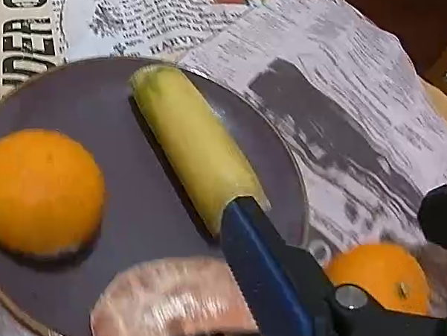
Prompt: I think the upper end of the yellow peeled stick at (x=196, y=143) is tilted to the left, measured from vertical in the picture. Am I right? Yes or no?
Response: Yes

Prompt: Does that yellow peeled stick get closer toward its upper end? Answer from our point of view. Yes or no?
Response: No

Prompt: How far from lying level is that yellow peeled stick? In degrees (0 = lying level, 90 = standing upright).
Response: 0°

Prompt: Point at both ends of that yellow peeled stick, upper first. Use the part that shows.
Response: (x=144, y=65) and (x=246, y=221)

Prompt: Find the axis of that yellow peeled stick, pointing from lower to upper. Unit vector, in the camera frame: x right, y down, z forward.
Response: [-0.51, -0.76, 0.40]

